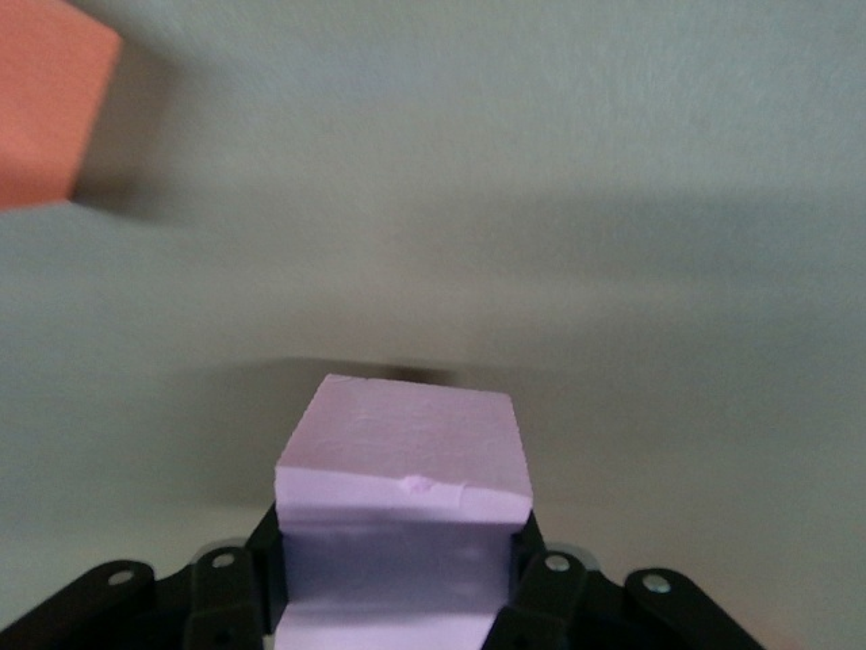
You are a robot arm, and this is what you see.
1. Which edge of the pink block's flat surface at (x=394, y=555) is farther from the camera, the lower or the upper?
the lower edge
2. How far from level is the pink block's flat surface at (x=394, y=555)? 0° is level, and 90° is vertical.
4 deg
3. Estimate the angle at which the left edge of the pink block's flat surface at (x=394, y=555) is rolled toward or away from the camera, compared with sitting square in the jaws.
toward the camera by 1 deg
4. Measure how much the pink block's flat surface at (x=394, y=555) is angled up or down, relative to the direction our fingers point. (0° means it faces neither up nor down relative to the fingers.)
down by 11 deg
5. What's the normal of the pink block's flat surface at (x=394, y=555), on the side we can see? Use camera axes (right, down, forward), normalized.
(0.02, 0.27, -0.96)
